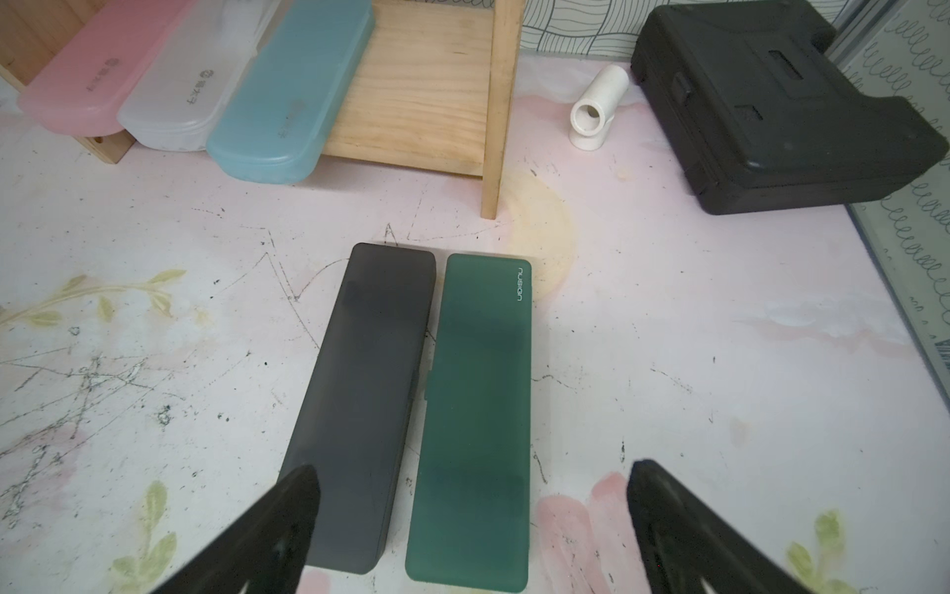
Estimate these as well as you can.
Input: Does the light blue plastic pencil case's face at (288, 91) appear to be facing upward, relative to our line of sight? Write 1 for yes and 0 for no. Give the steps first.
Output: Normal (right, down, forward): (0.02, -0.44, -0.90)
Result: 1
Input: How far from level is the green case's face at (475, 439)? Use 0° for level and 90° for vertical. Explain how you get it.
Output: Normal (right, down, forward): (0.02, -0.45, -0.90)
Up: (0.03, -0.44, -0.90)
Result: 1 degree
